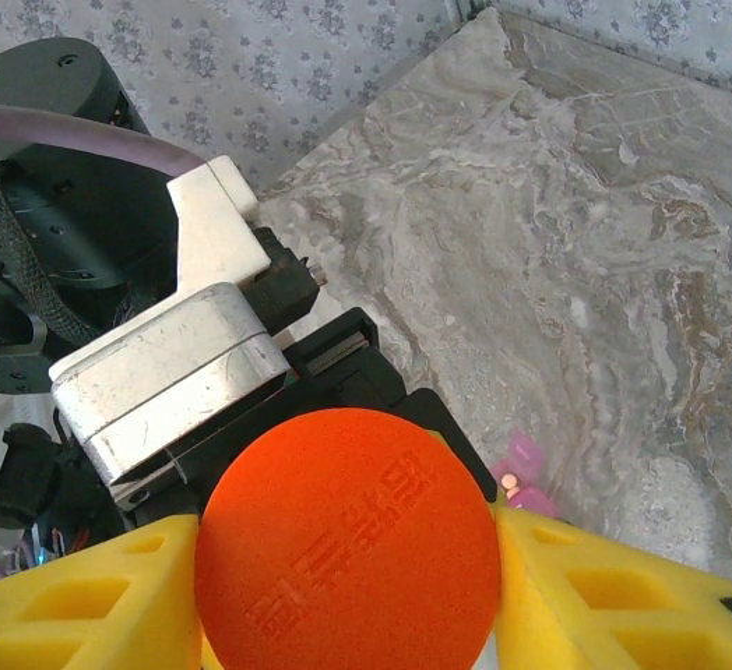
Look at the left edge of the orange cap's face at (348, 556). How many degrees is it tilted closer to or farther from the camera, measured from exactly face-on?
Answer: 1° closer
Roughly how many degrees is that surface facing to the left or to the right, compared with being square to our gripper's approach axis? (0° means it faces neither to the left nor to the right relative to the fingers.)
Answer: 1° right
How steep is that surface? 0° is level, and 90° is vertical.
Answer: 28°
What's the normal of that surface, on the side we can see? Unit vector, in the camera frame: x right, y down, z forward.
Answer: [0.04, -0.33, -0.94]
